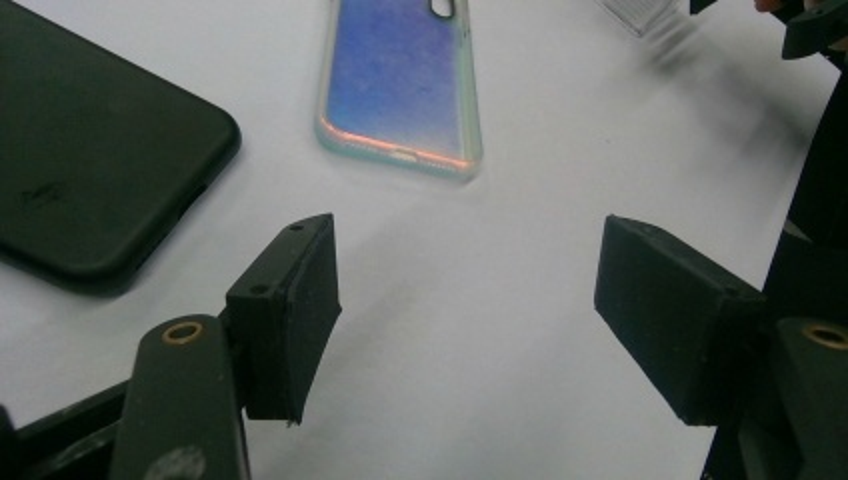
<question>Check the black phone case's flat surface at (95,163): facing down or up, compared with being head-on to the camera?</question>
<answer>Up.</answer>
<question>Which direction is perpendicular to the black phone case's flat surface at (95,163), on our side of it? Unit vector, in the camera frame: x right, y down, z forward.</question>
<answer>x=0.34, y=-0.45, z=-0.83</answer>
